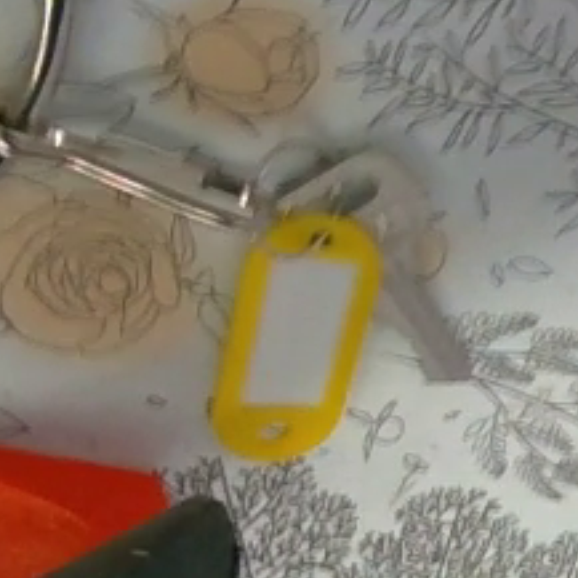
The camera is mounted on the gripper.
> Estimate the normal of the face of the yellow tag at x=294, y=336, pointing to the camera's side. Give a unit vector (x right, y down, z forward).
(0.19, 0.53, -0.83)
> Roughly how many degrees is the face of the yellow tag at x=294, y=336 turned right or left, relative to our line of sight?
13 degrees right
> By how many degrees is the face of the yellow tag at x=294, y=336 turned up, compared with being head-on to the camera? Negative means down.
-35
